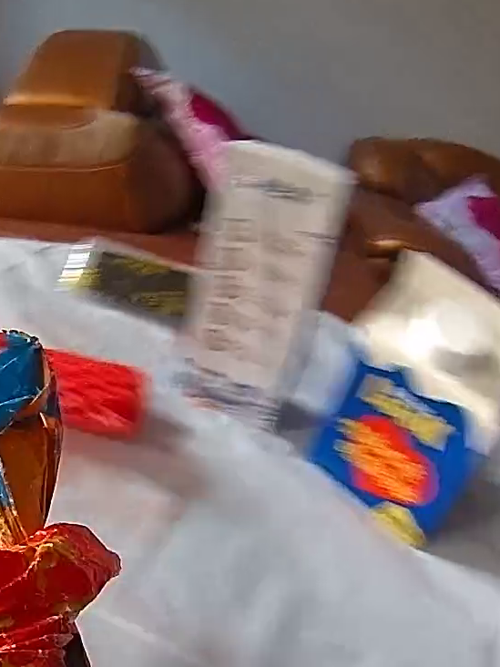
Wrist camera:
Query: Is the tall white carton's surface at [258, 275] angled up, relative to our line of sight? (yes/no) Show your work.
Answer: Normal (right, down, forward): [-0.25, 0.33, -0.91]
Result: No
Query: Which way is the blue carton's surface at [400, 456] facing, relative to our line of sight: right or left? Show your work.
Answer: Normal (right, down, forward): [-0.51, 0.18, -0.84]
Result: Left
